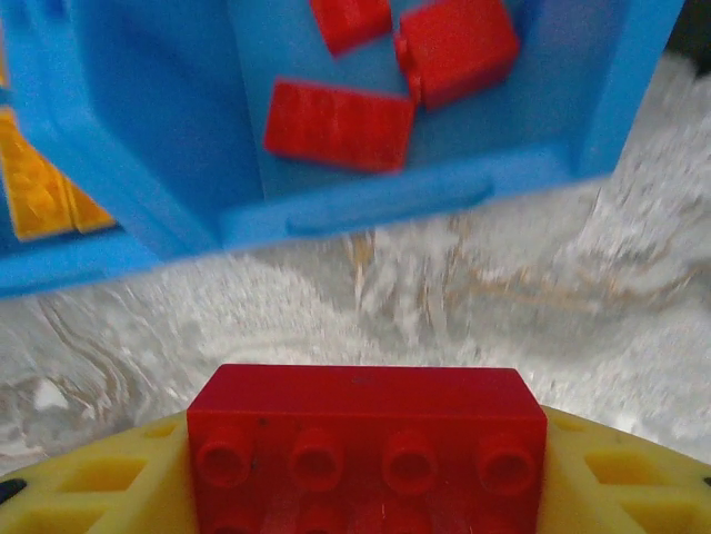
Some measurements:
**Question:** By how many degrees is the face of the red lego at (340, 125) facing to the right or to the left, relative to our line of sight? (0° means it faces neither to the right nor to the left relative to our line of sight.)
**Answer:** Left by 12°.

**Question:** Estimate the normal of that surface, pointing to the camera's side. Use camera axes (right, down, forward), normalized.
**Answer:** [-0.16, 0.10, -0.98]

